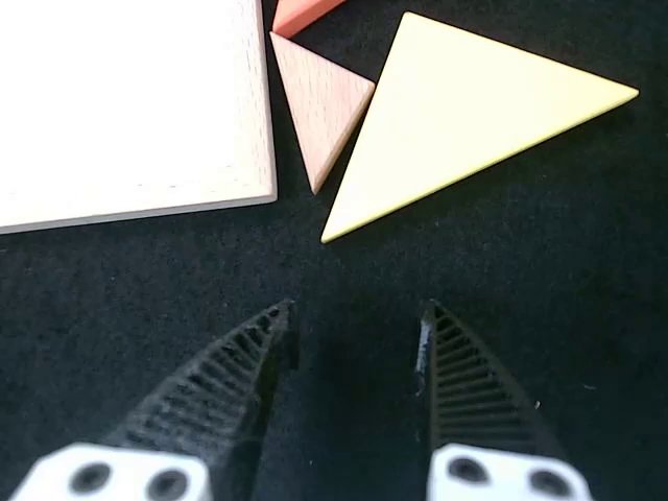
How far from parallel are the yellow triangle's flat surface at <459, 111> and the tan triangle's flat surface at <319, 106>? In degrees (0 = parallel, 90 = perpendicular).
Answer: 3°.
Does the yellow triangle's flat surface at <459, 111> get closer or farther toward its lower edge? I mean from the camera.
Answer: Closer.
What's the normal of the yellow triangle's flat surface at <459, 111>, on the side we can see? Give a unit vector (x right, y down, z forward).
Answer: (-0.05, -0.12, -0.99)
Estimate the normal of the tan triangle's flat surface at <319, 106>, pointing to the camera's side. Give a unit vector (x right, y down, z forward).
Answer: (-0.04, -0.07, -1.00)
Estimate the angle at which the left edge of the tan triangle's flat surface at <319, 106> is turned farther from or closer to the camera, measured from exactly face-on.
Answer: 4° farther from the camera.
